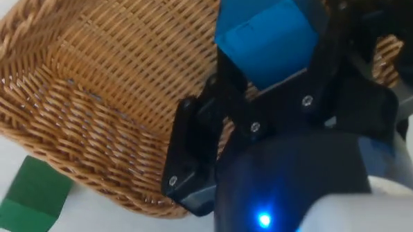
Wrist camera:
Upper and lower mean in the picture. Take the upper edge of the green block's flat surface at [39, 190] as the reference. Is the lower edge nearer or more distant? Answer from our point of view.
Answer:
nearer
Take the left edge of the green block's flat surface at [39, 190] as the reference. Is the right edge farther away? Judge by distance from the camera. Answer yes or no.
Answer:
yes
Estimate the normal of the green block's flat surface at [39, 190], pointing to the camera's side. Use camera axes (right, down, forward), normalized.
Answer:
[0.55, -0.57, -0.61]
